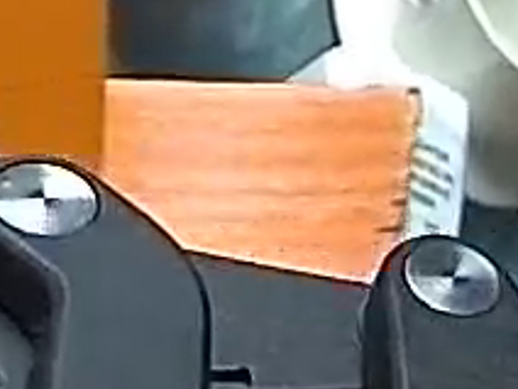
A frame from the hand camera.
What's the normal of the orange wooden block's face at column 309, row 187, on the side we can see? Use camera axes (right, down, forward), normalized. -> (0.01, -0.47, -0.88)
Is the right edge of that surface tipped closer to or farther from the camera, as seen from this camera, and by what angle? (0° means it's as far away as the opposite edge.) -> farther by 2 deg
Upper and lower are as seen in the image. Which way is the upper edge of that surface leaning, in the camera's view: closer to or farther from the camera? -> farther
